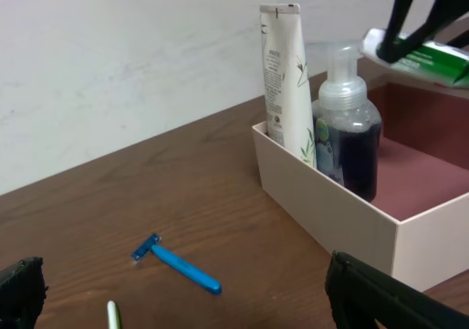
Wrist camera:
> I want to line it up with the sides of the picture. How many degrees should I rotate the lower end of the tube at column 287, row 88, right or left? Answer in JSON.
{"turn": "left", "degrees": 7}
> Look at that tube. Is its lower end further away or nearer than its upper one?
Further away.
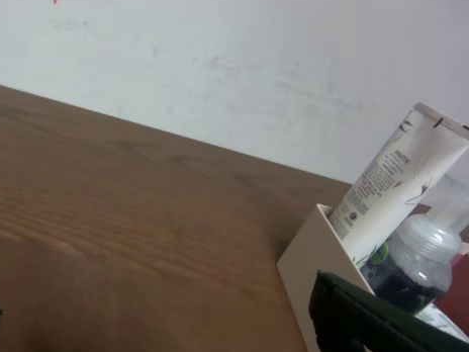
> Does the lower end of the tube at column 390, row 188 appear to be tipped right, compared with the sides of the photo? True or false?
False.
